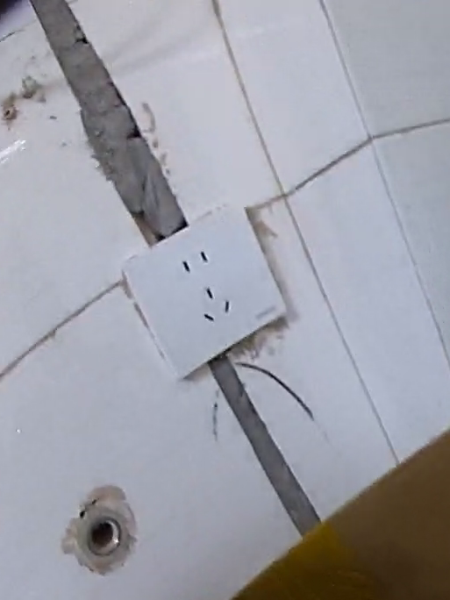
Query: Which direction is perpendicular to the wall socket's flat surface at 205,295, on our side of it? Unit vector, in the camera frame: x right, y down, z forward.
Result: (0.16, -0.08, -0.98)
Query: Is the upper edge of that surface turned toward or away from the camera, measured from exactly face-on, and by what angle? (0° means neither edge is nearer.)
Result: Away by 5 degrees.
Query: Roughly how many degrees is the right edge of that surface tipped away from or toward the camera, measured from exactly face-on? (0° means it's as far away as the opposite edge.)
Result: Away by 7 degrees.
